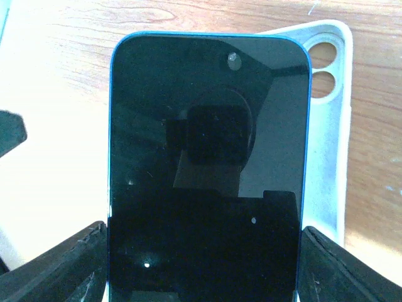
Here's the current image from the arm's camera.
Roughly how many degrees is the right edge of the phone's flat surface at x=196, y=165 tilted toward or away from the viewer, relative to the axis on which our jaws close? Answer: away by 2 deg
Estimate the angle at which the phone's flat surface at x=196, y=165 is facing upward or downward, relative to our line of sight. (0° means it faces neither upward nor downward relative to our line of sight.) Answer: down by 5 deg
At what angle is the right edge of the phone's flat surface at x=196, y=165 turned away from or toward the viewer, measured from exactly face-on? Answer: 0 deg
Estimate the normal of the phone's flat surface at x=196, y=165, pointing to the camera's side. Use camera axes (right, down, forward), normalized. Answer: (0.01, 0.02, -1.00)
